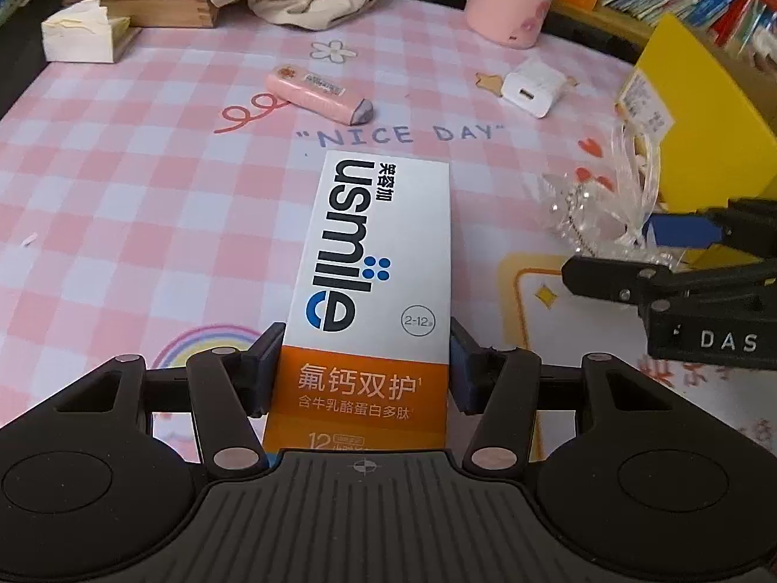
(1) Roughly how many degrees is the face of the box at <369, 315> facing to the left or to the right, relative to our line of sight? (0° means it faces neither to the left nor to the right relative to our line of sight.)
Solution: right by 3°
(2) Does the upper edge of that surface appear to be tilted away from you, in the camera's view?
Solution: yep
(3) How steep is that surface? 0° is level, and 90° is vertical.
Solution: 7°
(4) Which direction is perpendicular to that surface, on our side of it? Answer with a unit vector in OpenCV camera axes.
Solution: (0.09, -0.47, -0.88)
